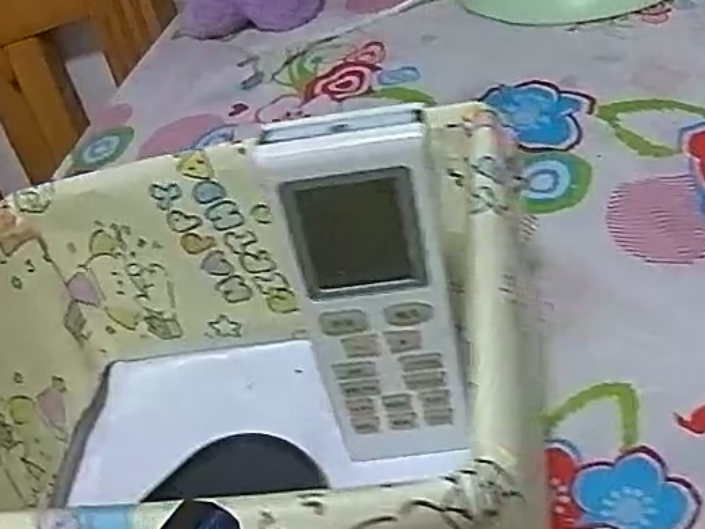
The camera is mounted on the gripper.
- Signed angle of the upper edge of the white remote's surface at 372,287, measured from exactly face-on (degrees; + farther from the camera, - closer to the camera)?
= -39
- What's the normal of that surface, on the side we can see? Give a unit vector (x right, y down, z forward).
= x=-0.07, y=0.60, z=-0.80
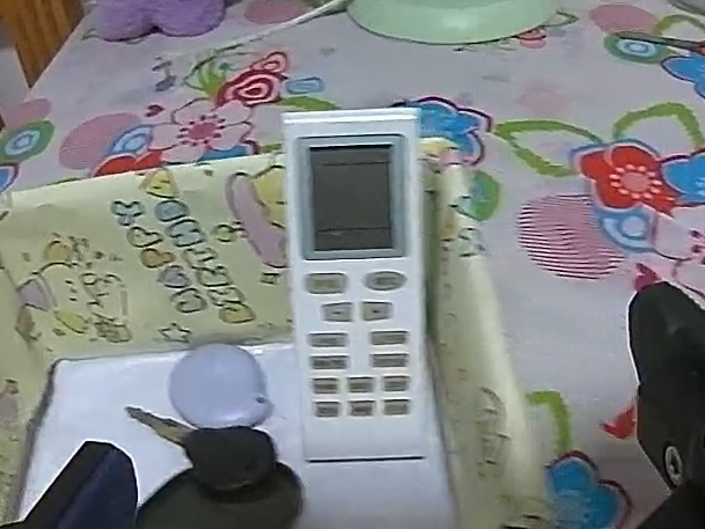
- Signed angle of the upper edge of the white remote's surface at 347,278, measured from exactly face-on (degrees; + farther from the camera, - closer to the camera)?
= -11
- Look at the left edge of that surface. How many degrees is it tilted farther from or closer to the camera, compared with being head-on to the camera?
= 4 degrees farther.
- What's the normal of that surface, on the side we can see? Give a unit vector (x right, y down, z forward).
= x=-0.06, y=0.17, z=-0.98
